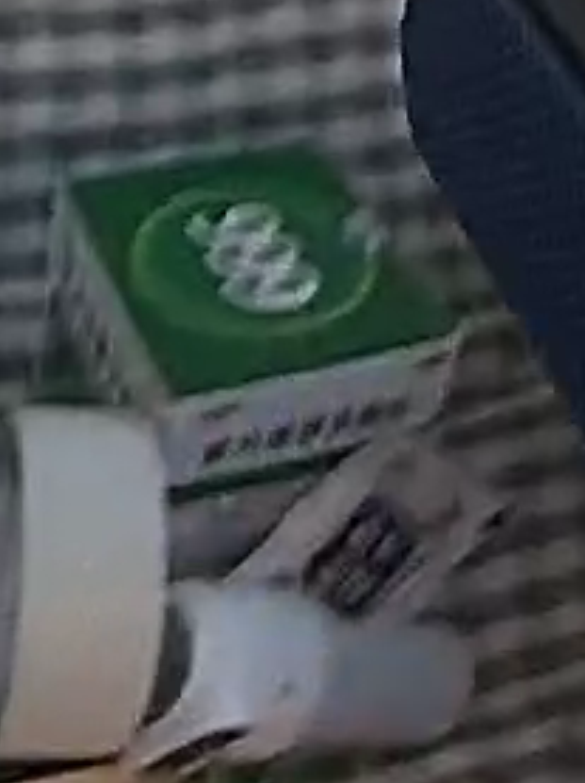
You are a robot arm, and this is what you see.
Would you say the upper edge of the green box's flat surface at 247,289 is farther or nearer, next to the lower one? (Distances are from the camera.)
farther
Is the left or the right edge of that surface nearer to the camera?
left
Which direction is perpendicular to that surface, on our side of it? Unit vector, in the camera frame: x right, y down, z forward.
[0.14, -0.72, -0.68]
